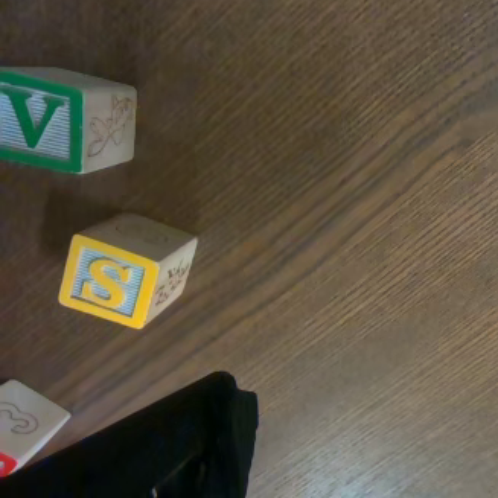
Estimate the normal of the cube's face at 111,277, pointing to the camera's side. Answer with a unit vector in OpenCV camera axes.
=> [-0.35, 0.34, -0.87]
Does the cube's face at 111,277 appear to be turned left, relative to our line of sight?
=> yes
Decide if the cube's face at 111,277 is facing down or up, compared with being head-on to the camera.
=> down
